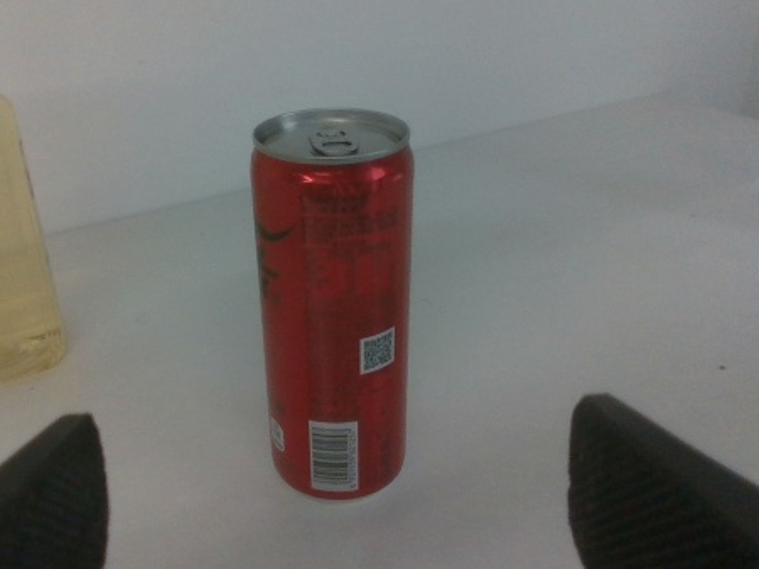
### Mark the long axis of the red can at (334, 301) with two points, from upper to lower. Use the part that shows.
(328, 109) and (340, 499)

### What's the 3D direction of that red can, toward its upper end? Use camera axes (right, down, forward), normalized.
(0.01, -0.85, -0.53)

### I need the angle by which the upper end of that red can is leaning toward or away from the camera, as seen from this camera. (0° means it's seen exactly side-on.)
36 deg toward.

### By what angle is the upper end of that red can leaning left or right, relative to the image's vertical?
2 deg left.

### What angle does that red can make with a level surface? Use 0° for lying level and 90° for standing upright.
86 deg.

